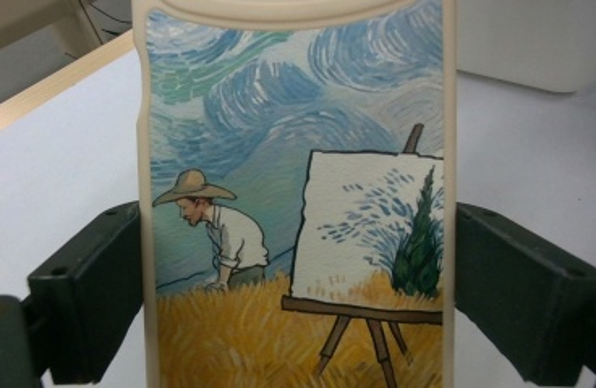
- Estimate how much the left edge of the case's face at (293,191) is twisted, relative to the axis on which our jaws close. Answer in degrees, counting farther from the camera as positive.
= 2
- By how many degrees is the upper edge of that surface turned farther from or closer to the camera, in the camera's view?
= Closer by 1°
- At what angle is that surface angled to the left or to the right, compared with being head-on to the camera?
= Right by 3°
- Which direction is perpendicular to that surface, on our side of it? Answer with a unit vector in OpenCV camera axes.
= (0.06, 0.02, -1.00)
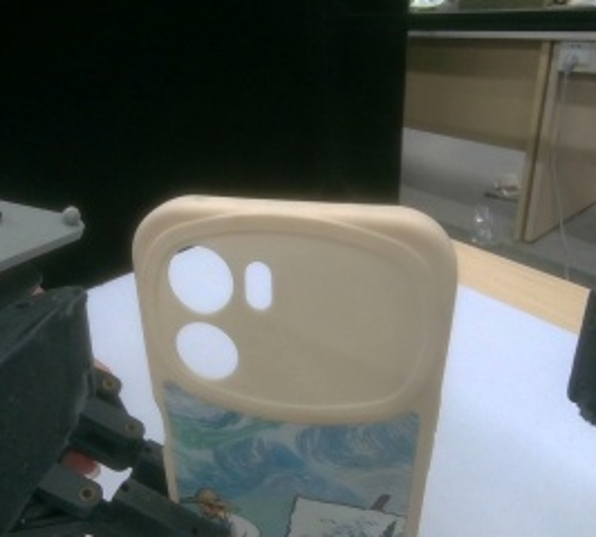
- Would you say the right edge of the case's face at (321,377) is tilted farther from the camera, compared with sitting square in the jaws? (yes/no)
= No
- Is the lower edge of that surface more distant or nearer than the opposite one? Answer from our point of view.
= More distant
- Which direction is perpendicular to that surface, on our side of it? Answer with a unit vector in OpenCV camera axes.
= (-0.15, 0.40, -0.91)
